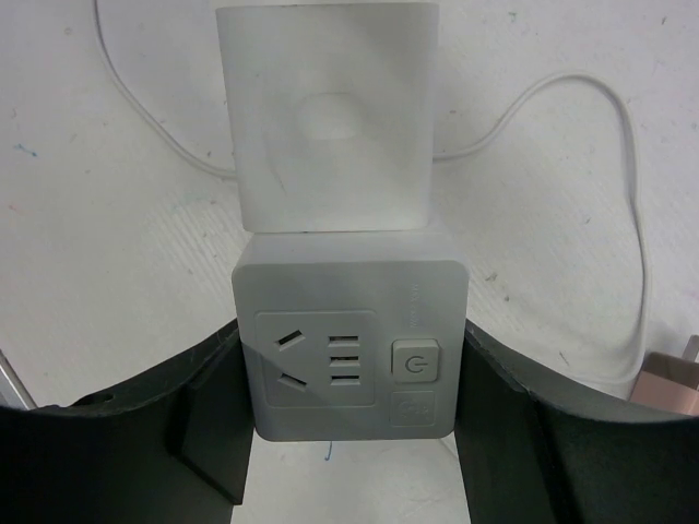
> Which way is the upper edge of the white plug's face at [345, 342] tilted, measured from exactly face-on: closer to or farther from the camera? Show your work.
Normal (right, down, forward): (-0.02, 0.37, -0.93)
Result: Closer
